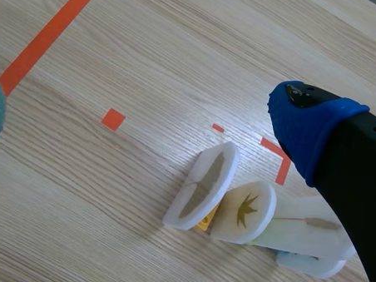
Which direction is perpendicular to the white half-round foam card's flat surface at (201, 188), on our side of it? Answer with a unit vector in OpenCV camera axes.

x=-0.78, y=-0.58, z=-0.21

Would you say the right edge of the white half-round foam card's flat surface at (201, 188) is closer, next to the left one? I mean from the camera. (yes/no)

yes

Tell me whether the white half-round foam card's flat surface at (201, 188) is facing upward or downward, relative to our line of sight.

up

